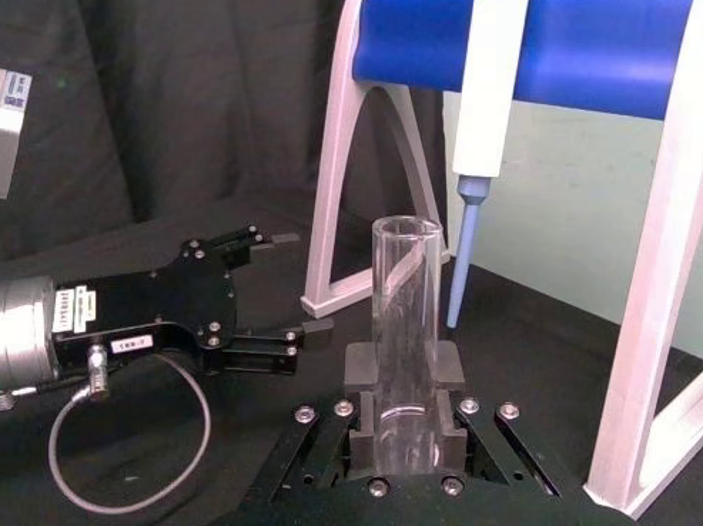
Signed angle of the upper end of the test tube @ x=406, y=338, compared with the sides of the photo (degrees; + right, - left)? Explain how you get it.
Ends: upper x=408, y=217; lower x=404, y=474
Result: 1
